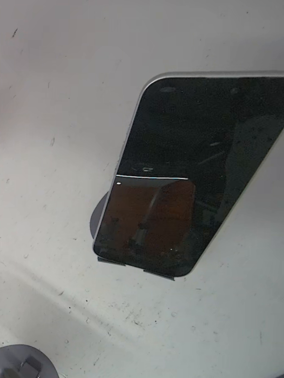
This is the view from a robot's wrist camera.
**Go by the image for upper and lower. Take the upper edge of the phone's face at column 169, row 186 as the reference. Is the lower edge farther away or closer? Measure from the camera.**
farther away

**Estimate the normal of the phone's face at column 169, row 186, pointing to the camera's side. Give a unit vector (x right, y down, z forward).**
(-0.03, 0.52, -0.85)

